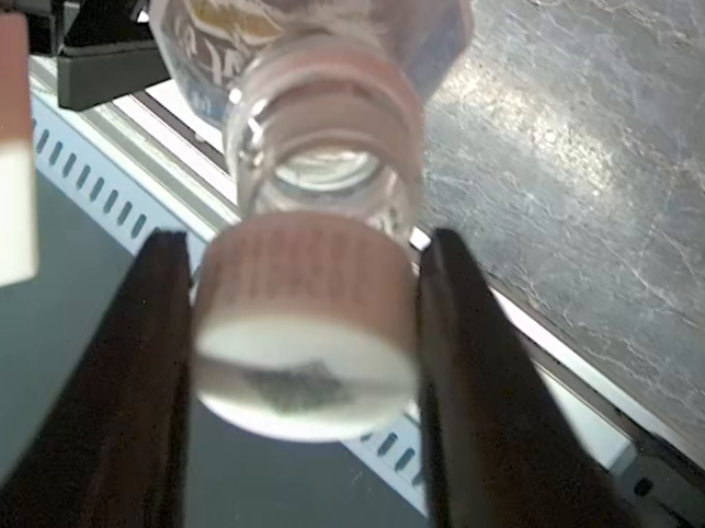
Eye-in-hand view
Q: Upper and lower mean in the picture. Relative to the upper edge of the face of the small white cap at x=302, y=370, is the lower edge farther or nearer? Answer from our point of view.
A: farther
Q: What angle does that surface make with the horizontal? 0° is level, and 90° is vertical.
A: 21°
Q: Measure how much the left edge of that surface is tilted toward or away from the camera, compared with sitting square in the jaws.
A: 1° away from the camera
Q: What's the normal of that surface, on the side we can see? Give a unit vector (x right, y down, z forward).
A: [0.04, 0.72, -0.69]
